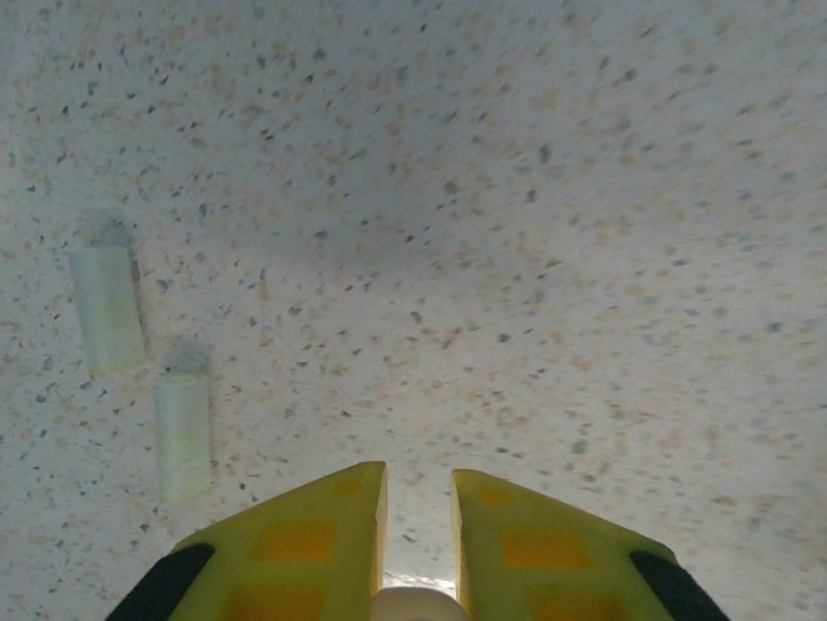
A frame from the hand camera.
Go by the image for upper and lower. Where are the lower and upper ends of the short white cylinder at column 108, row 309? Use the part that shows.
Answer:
column 121, row 370 and column 95, row 247
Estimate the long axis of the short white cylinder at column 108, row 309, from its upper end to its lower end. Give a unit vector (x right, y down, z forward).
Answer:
x=0.19, y=0.98, z=0.03
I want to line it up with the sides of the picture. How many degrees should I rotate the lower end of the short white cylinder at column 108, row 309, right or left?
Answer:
Turn it 12° left
